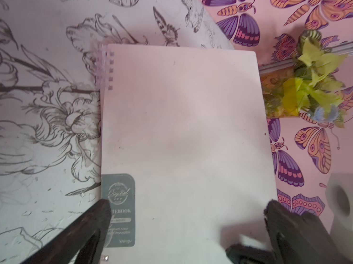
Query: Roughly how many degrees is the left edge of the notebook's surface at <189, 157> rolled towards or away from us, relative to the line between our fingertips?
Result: 7° towards us
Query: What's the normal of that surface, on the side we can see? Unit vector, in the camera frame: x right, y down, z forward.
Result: x=0.05, y=-0.08, z=-1.00
